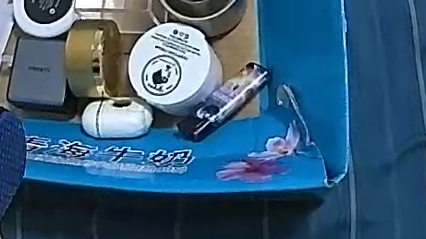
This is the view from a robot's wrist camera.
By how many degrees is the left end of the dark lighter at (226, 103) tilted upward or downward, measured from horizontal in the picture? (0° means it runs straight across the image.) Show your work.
Ends: left (184, 136); right (267, 69)
Result: Down by 39 degrees
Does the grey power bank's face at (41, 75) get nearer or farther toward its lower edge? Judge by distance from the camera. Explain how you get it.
Normal (right, down, forward): [-0.11, -0.20, -0.97]
Result: Nearer
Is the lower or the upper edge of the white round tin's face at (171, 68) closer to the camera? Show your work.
Normal (right, down, forward): [-0.28, -0.21, -0.94]
Result: Lower
